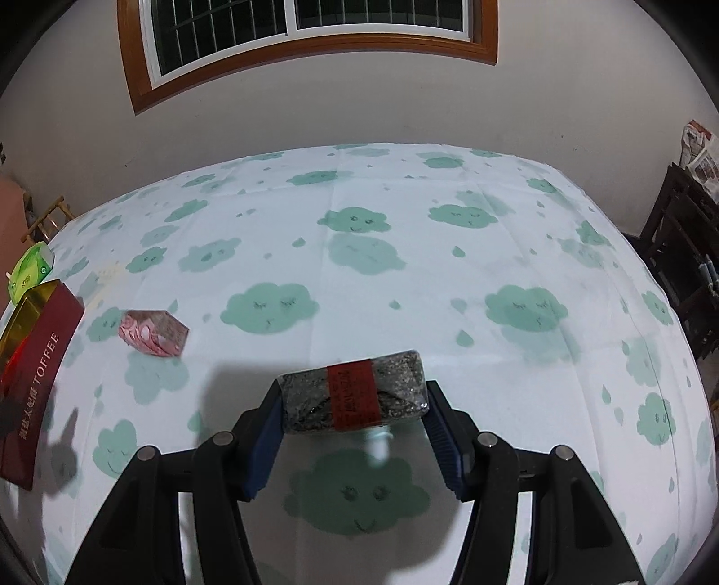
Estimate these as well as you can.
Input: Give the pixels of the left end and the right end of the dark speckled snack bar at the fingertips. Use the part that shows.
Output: (280, 406) and (426, 383)
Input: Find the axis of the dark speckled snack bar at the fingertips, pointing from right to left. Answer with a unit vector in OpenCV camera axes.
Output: x=-0.98, y=0.19, z=0.02
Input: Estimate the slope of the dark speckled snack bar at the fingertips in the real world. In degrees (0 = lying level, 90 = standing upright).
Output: 6 deg
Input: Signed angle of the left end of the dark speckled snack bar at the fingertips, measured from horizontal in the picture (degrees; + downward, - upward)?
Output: 9
